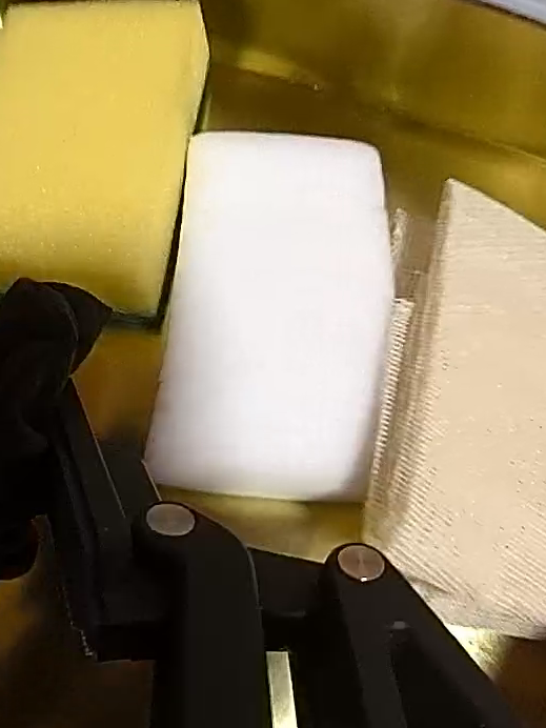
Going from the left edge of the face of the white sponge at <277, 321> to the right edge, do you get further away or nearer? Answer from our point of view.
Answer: Further away.
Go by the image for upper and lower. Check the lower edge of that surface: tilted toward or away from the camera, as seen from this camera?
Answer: Toward.
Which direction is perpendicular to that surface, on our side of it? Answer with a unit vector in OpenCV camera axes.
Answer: [0.13, -0.38, -0.92]
